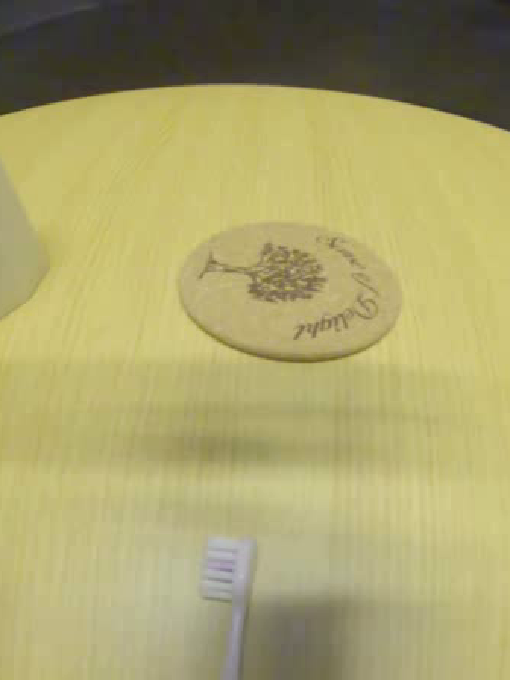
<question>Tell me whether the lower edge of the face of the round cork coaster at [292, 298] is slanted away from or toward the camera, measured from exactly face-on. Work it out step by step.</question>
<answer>Normal (right, down, forward): x=0.05, y=-0.60, z=-0.80
Result: toward</answer>
